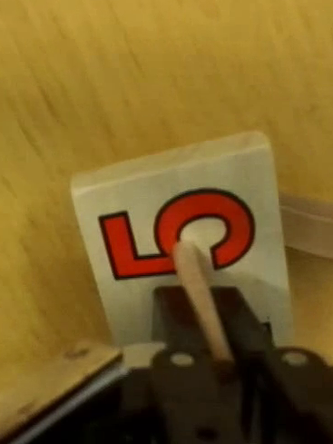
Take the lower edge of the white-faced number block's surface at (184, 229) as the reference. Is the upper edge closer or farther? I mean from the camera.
closer
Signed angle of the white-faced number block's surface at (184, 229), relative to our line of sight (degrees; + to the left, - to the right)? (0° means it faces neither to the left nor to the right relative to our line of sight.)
-7
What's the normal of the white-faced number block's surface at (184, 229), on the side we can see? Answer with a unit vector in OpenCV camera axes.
x=0.09, y=0.44, z=-0.89
